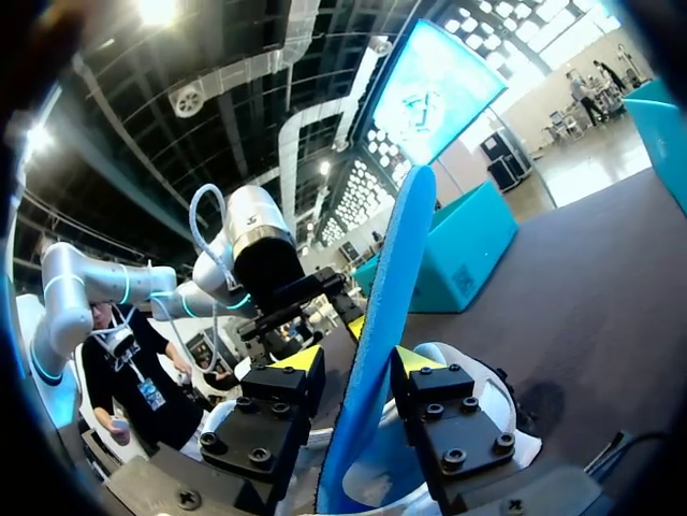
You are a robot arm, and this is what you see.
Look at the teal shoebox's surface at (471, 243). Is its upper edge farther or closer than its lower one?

Farther

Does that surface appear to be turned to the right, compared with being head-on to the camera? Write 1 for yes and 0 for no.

1

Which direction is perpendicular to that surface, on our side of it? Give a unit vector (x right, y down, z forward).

x=0.26, y=-0.21, z=-0.94

